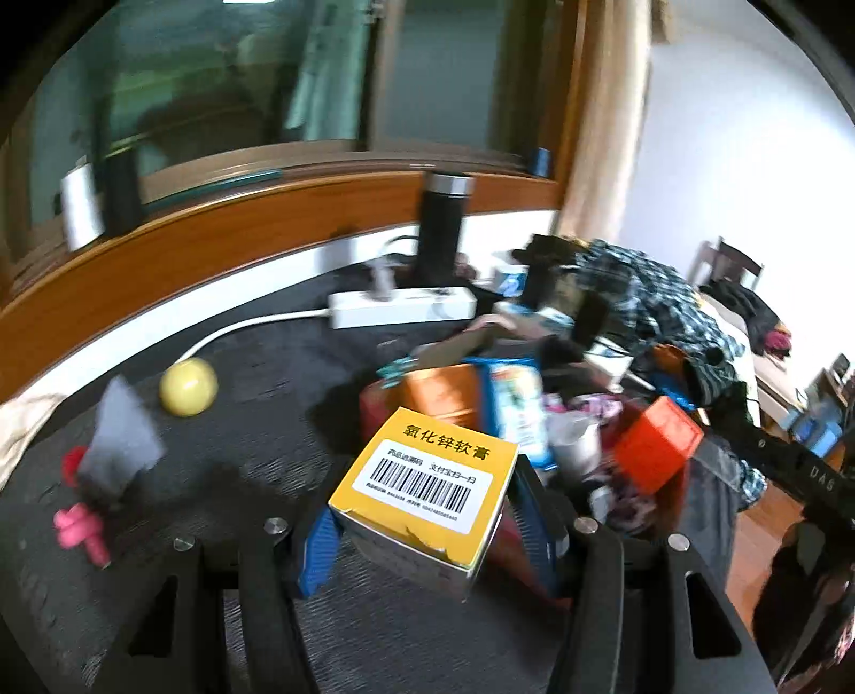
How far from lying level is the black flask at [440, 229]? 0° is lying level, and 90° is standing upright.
88 deg
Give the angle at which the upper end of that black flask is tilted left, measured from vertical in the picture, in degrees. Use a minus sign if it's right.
-9
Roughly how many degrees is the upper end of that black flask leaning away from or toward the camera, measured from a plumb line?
Away by 1 deg
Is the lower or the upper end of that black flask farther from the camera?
Lower
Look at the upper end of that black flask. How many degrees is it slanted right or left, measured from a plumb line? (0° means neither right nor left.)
Right by 2 deg
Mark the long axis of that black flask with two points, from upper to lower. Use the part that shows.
[450, 171] and [431, 288]
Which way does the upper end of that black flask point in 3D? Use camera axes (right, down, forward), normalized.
(0.13, -0.81, -0.57)
